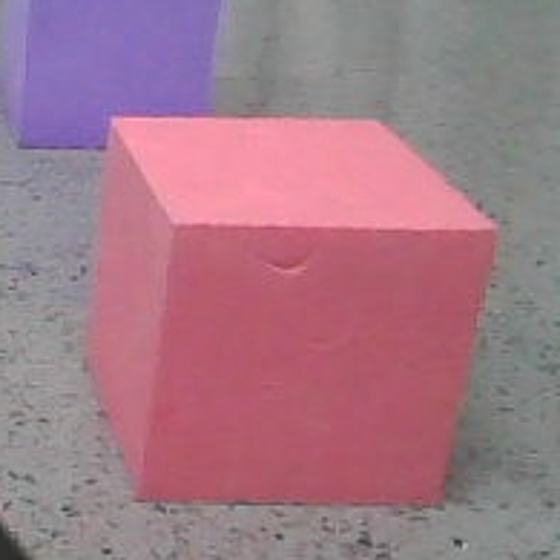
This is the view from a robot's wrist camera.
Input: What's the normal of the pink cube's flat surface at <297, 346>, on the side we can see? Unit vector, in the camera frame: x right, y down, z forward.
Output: [0.26, 0.44, -0.86]
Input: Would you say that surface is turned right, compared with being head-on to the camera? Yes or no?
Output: Yes.
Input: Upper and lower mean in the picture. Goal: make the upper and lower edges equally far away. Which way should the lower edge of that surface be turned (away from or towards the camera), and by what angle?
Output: Turn it 30 degrees towards the camera.
